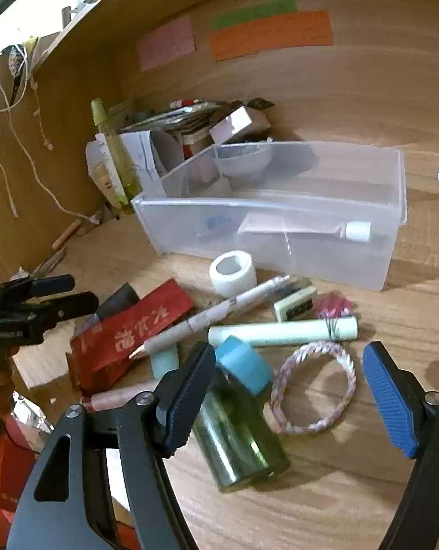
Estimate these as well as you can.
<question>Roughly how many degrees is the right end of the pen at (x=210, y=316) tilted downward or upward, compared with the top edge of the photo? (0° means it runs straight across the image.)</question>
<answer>26 degrees up.</answer>
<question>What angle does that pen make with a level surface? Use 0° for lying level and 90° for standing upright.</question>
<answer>6 degrees.</answer>
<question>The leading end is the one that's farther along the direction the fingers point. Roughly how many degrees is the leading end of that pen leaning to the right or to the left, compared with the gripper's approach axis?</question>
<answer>59 degrees right.</answer>
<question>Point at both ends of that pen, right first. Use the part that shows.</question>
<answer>(x=293, y=276) and (x=129, y=356)</answer>
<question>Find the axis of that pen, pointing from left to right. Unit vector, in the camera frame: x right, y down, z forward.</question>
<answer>x=0.90, y=-0.40, z=0.19</answer>
